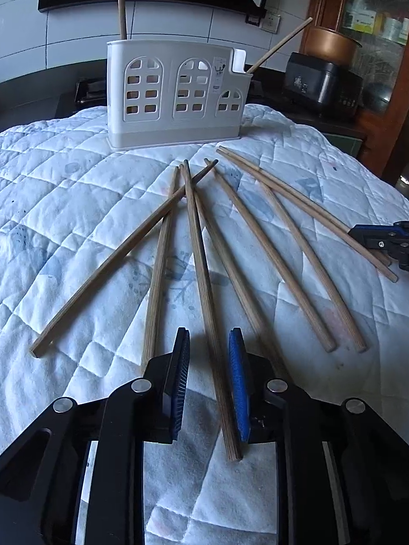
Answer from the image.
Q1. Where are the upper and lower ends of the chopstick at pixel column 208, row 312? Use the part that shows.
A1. column 184, row 160 and column 234, row 461

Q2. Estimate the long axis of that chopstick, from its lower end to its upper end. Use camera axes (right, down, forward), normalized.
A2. (-0.13, -0.79, 0.60)

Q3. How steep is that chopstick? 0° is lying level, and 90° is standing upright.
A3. 2 degrees

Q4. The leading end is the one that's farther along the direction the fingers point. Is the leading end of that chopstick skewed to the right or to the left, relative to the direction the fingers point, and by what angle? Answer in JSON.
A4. {"direction": "left", "degrees": 10}

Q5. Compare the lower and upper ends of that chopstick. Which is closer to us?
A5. lower

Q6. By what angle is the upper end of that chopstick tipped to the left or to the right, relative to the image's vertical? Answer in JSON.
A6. {"direction": "left", "degrees": 9}

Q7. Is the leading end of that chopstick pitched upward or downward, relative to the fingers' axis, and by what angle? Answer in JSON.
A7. {"direction": "up", "degrees": 37}

